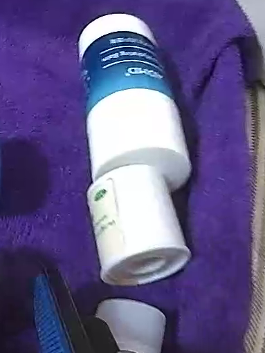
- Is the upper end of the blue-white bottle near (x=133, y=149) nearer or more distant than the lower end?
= More distant
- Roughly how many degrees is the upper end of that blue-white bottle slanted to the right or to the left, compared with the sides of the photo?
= 4 degrees left
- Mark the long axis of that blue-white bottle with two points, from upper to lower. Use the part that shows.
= (x=118, y=13) and (x=136, y=287)
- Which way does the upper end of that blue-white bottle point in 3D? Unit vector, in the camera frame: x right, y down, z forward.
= x=-0.04, y=-0.89, z=0.45
